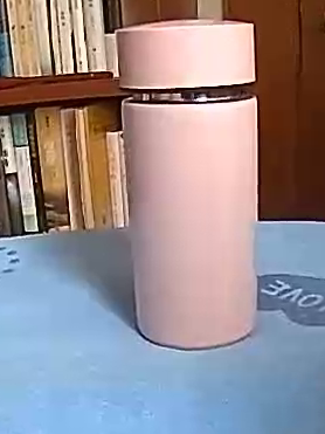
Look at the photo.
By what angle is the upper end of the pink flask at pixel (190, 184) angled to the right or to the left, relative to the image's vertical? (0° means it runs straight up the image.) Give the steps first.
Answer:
Ends: upper (184, 20); lower (196, 350)
Result: 2° left.
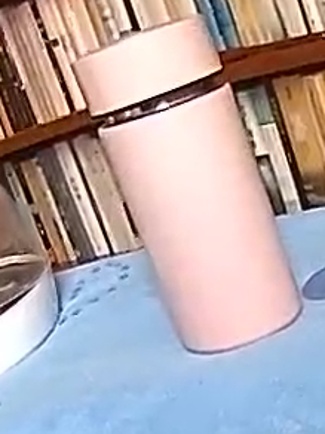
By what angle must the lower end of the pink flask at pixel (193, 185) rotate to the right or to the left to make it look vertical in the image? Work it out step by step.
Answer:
Ends: lower (246, 343); upper (141, 30)
Result: Turn it 19° left.
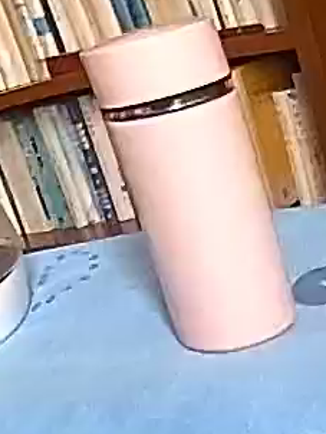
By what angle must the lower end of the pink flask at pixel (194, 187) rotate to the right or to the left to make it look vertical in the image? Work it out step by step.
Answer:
Ends: lower (239, 348); upper (143, 29)
Result: Turn it 17° left.
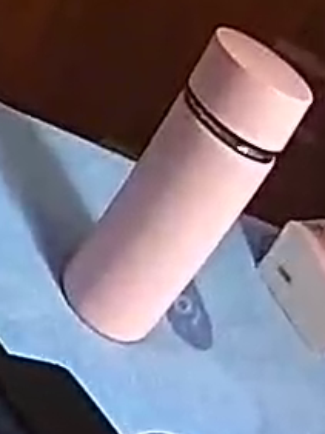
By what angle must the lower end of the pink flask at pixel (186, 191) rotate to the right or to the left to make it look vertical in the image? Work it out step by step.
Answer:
Ends: lower (90, 326); upper (270, 50)
Result: Turn it 33° right.
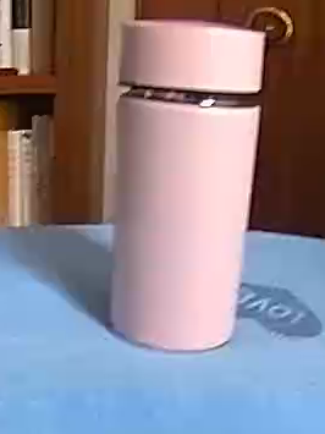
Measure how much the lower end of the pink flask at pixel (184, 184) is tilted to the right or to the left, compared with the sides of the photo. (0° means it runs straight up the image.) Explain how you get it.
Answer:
Ends: lower (168, 349); upper (197, 22)
Result: 5° left.
